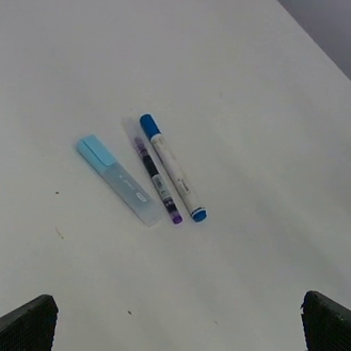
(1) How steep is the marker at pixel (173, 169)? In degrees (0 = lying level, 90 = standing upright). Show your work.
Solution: Ends: lower (201, 220); upper (143, 115)
Axis, upper to lower (right, down, forward): [0.43, 0.77, -0.47]
Up: [0.32, -0.62, -0.72]
Result: 0 deg.
